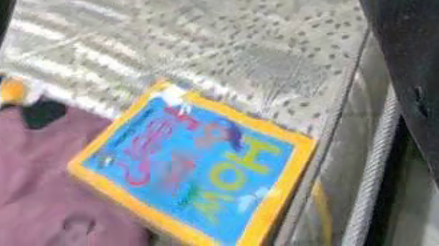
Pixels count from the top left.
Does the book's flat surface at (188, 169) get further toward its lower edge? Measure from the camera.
No
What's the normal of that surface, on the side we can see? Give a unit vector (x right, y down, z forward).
[0.03, -0.78, -0.63]
